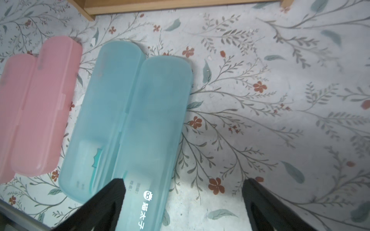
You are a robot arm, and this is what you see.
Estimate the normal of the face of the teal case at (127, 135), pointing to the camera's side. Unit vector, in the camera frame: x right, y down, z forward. x=-0.19, y=-0.19, z=-0.96
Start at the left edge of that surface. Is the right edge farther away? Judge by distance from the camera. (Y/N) N
